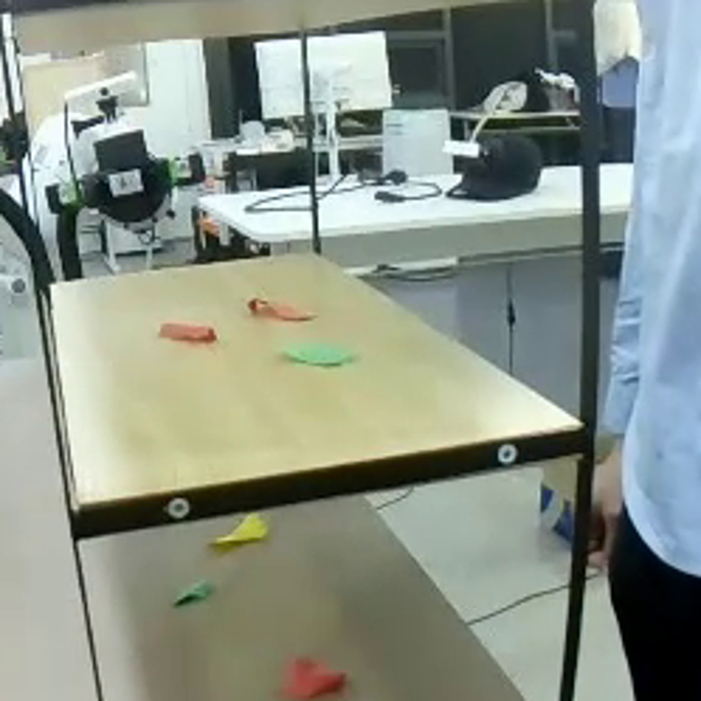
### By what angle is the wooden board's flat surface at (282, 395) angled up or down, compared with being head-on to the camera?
up by 71 degrees

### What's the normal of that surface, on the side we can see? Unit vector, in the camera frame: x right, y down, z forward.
x=-0.04, y=-0.96, z=-0.29

